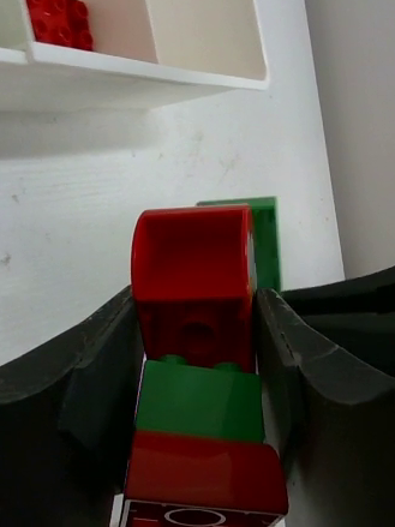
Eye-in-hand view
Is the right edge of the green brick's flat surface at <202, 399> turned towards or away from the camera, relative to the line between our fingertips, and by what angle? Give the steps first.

Normal (right, down, forward): (0.11, -0.64, -0.76)
Line between the fingertips: (1.00, -0.01, -0.06)
Result: away from the camera by 9 deg

